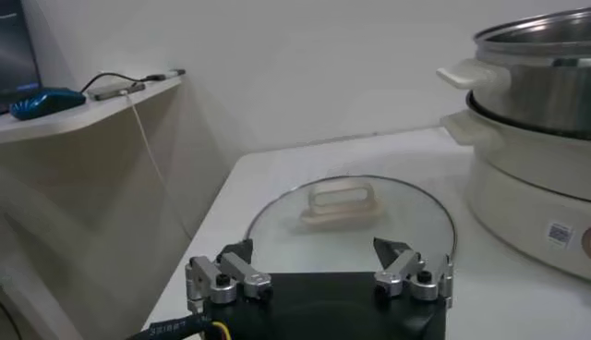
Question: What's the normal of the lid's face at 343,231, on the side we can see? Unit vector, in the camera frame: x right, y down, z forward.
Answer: x=-0.18, y=-0.88, z=-0.45

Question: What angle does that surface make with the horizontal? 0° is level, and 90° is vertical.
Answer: 1 degree

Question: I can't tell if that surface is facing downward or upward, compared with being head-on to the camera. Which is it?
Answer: Up

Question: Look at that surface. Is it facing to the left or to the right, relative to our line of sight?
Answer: Left

